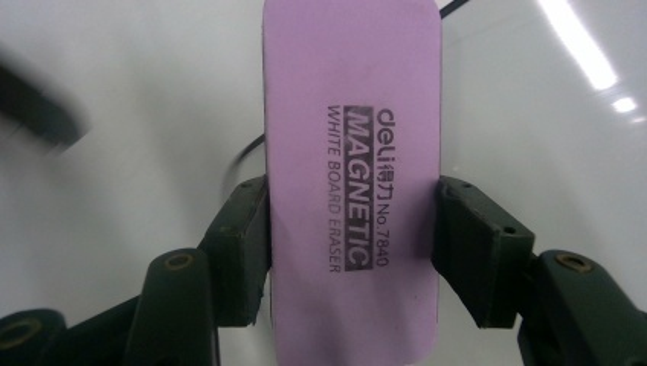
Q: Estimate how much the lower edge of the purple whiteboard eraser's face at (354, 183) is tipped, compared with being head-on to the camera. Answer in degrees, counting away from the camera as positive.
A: 6
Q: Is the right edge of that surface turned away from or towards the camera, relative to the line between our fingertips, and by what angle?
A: away from the camera by 6°
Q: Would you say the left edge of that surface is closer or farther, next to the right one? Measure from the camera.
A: closer
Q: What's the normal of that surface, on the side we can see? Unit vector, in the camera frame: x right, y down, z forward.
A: [0.11, 0.09, -0.99]
